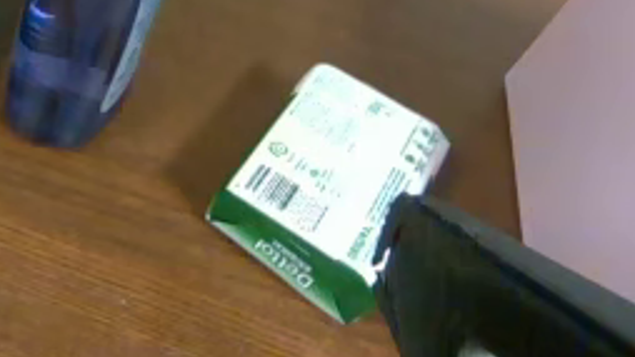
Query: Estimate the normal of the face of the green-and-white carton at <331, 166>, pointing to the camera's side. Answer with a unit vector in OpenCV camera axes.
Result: x=0.32, y=-0.61, z=-0.72
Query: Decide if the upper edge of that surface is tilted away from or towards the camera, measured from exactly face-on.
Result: Away
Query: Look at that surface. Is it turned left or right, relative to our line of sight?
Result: Right
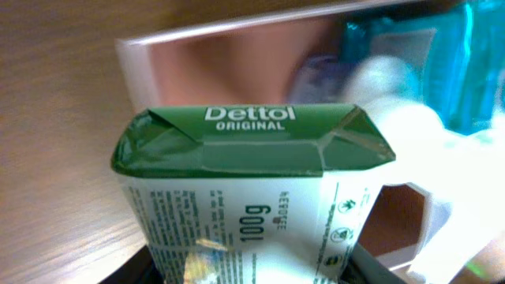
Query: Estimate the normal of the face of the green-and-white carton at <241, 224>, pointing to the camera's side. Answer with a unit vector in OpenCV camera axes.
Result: x=0.01, y=0.56, z=-0.83
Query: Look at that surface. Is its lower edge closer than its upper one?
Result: No
